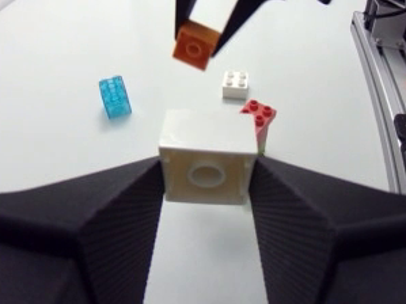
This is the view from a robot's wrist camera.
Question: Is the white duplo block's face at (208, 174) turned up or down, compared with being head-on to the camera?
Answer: Down

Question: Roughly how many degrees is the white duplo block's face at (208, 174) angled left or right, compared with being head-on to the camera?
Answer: Left by 7°

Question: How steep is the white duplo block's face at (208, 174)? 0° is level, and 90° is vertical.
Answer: 79°

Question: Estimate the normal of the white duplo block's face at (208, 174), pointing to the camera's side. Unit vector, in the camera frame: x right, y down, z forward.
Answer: (-0.10, 0.66, -0.75)

